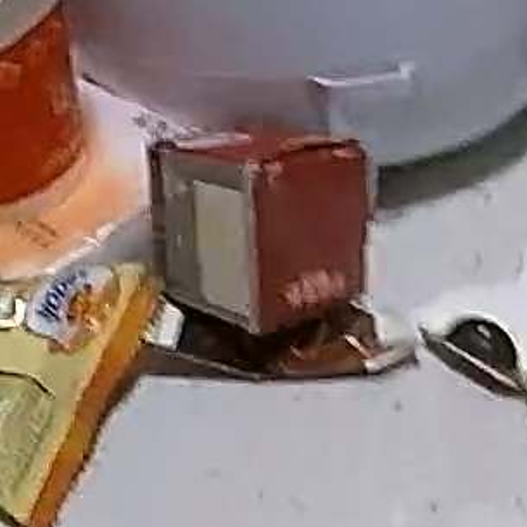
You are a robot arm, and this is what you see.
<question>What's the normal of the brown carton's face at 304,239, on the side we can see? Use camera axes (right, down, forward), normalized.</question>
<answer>x=0.63, y=0.24, z=-0.74</answer>
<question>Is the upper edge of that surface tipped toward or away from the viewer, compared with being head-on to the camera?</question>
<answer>toward the viewer</answer>
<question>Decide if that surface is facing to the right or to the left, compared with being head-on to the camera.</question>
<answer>to the right</answer>
